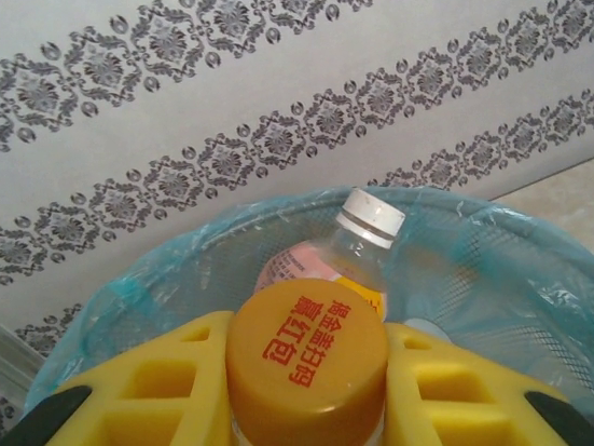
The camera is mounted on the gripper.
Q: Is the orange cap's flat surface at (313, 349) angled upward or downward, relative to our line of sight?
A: Upward
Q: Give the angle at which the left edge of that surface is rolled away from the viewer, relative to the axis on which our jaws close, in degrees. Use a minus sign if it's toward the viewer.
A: -2
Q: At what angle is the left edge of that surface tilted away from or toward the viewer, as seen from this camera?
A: Toward the viewer by 3 degrees
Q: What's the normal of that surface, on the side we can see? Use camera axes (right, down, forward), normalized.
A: (0.02, -0.77, -0.64)
